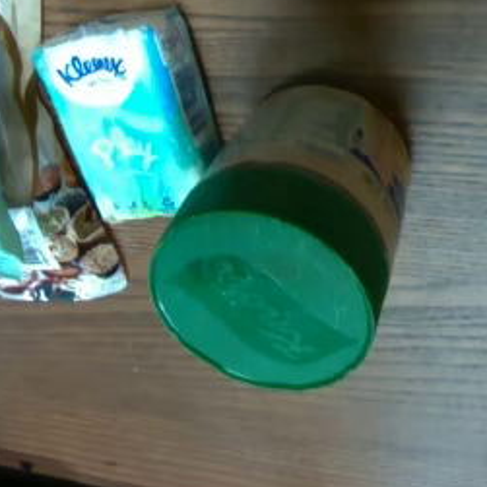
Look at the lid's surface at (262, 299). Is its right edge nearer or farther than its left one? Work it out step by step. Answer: Normal (right, down, forward): (-0.33, 0.58, -0.74)
Result: nearer
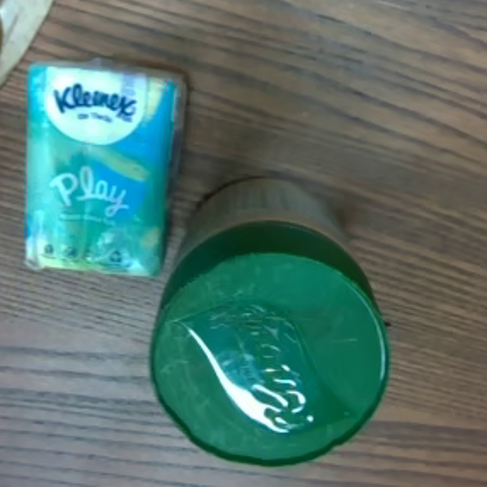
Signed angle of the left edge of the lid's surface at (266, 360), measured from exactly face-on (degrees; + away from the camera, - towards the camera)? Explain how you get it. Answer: Normal (right, down, forward): (-0.01, 0.31, -0.95)
Result: -2
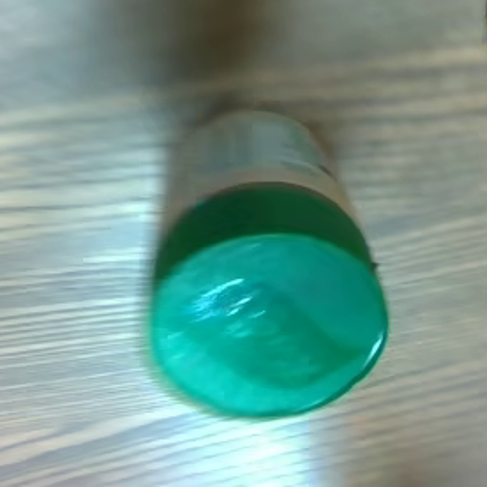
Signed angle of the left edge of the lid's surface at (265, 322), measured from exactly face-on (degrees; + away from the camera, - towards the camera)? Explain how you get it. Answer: Normal (right, down, forward): (0.04, 0.45, -0.89)
Result: -5
